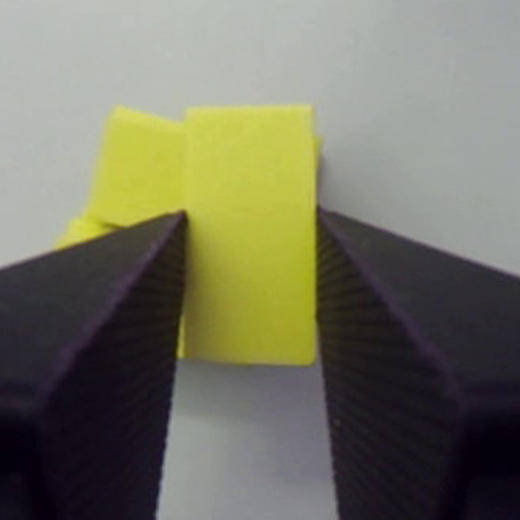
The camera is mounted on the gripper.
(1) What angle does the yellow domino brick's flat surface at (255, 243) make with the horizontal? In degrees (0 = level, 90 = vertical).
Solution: 2°.
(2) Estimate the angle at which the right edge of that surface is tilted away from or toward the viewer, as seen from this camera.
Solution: 6° toward.
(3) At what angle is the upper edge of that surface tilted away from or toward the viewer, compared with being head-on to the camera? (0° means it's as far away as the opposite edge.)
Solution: 3° toward.
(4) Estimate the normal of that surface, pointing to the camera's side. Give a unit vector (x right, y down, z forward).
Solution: x=-0.09, y=0.07, z=-0.99
